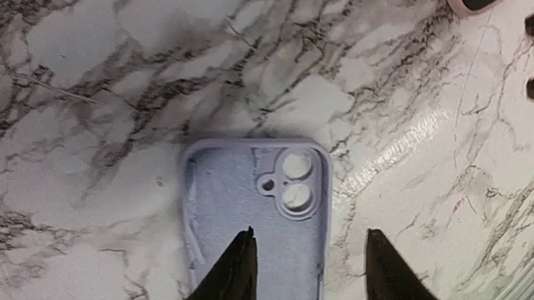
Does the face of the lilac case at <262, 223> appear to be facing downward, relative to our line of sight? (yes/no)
yes
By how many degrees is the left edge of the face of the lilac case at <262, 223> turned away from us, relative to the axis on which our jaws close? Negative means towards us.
-16
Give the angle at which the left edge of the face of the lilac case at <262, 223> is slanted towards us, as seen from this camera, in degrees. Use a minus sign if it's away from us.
8
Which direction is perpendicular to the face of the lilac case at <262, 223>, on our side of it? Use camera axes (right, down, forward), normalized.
[0.13, 0.25, -0.96]
